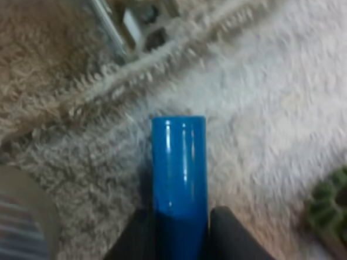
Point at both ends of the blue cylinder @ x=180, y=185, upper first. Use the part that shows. x=177, y=116 and x=182, y=259
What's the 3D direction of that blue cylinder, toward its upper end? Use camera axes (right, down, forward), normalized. [-0.03, -1.00, 0.07]
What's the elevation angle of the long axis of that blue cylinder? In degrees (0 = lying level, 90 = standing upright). 9°
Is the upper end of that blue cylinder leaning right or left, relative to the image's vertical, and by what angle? 2° left
